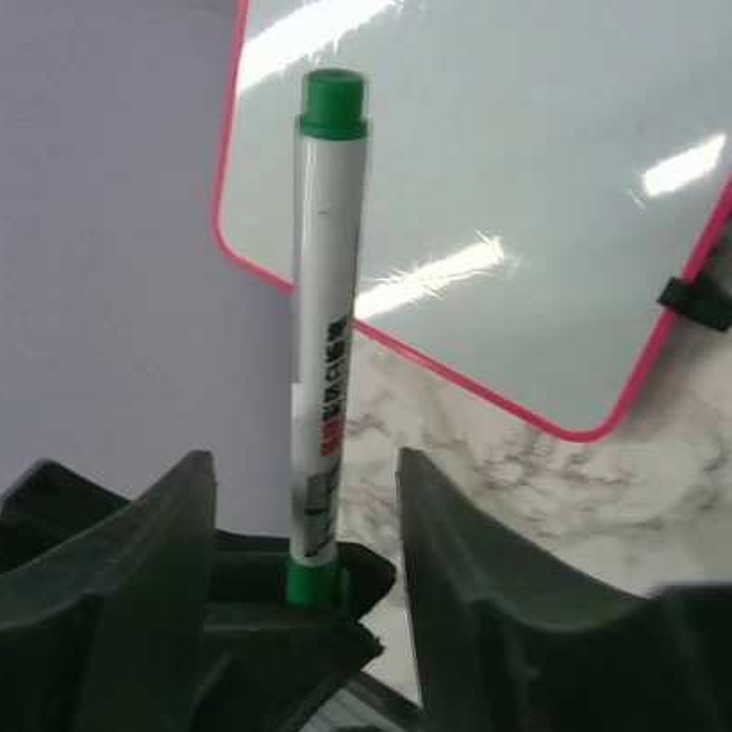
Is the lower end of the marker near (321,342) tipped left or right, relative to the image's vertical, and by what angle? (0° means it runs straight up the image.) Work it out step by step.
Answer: Ends: lower (311,605); upper (332,69)
Result: 2° left
